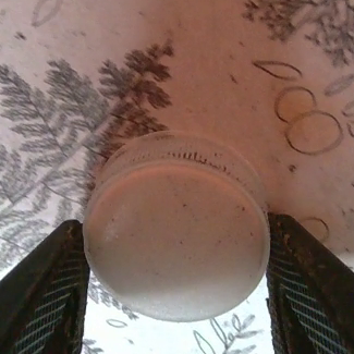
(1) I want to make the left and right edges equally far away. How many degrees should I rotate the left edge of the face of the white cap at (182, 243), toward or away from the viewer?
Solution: Turn it 3 deg toward the viewer.
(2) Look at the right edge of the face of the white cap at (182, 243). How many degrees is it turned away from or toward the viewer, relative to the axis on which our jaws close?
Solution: 4 deg toward the viewer.
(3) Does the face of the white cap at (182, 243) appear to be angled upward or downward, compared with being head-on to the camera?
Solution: Downward.
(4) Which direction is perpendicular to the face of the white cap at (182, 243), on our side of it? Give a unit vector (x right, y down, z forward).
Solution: (-0.05, 0.38, -0.92)
